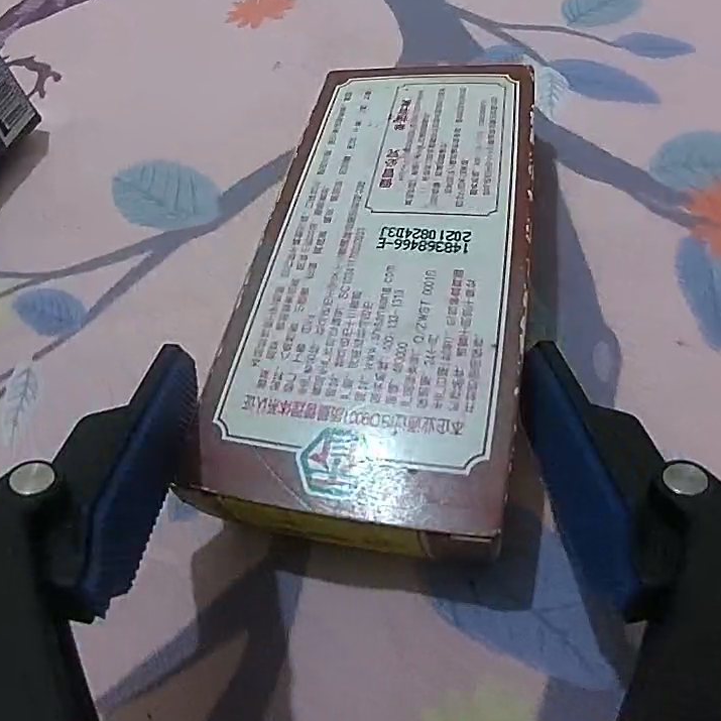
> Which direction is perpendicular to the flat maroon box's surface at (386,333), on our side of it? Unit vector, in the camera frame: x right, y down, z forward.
x=-0.20, y=-0.47, z=-0.86
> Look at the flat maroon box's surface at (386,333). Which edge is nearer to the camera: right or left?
Right.
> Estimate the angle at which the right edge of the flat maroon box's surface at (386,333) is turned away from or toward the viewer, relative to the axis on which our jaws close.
12° toward.
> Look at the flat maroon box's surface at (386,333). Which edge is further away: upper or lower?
Upper.
